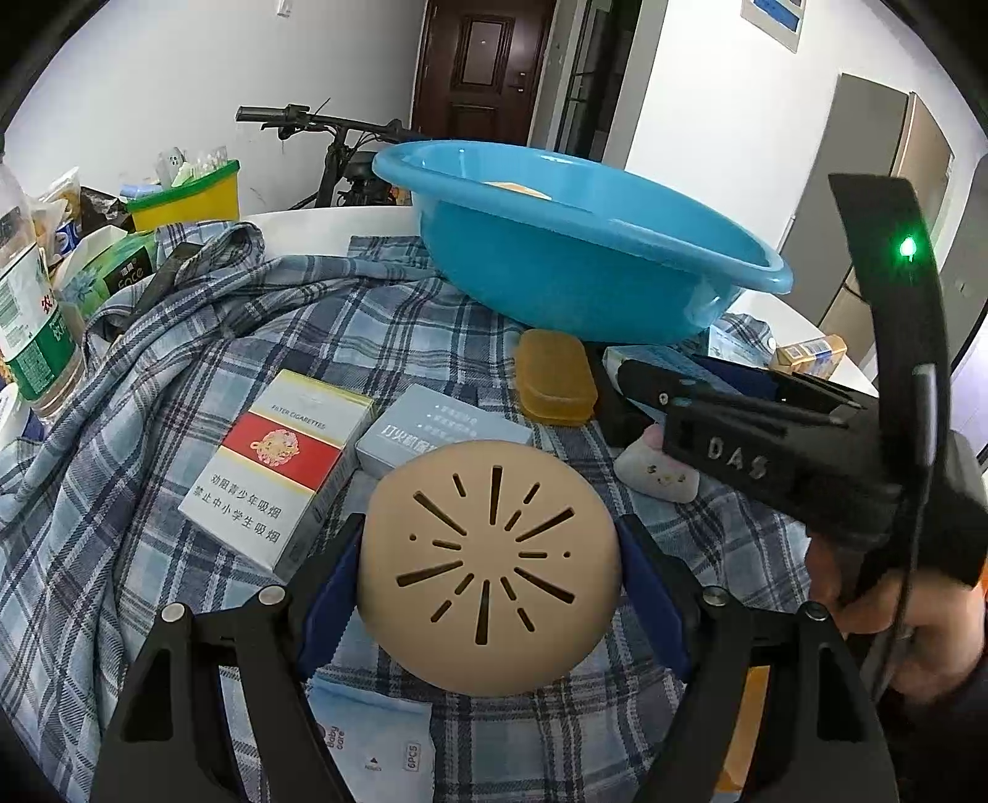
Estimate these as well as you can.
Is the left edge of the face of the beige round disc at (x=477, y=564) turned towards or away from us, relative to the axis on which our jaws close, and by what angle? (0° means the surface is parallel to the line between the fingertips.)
towards by 2°
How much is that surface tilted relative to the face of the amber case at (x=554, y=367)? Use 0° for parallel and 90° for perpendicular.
6°
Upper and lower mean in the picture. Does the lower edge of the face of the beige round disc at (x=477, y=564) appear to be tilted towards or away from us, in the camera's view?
towards
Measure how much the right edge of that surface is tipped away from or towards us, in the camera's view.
away by 1°
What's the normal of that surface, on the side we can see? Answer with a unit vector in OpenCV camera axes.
[0.05, -0.66, -0.75]
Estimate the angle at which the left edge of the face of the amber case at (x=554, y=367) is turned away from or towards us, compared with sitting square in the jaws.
towards by 8°
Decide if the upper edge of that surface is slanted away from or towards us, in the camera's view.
away
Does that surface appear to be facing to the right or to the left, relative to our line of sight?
right
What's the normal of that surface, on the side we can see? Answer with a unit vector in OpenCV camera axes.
[0.16, -0.64, -0.76]
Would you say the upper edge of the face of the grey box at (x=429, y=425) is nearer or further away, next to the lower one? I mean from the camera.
further away
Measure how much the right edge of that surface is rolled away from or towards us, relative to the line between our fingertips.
away by 5°
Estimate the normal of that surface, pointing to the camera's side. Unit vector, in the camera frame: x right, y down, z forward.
[0.11, -0.71, -0.69]
